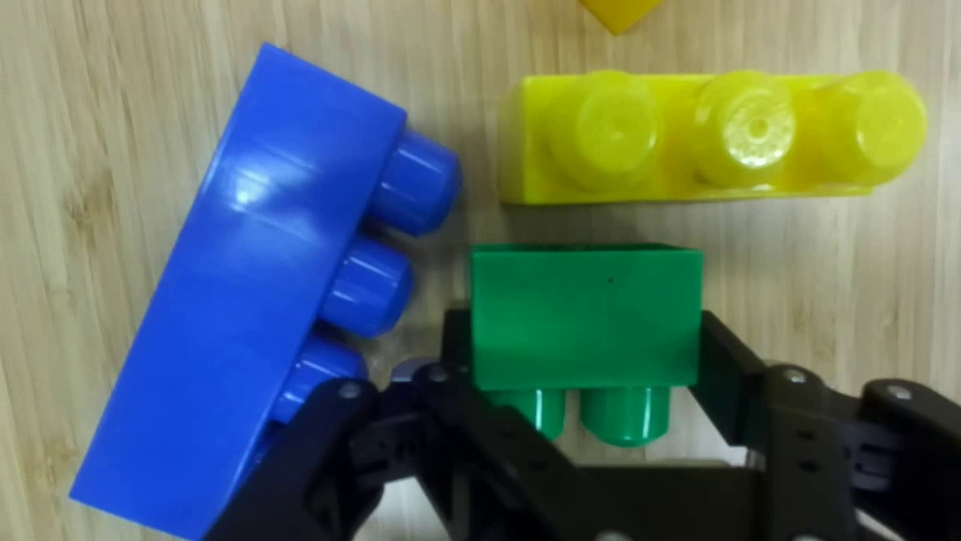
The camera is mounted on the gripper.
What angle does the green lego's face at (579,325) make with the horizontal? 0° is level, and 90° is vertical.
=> 3°
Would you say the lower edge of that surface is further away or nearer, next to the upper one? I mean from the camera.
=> Further away
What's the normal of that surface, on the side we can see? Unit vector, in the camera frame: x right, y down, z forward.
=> [0.04, 0.12, -0.99]
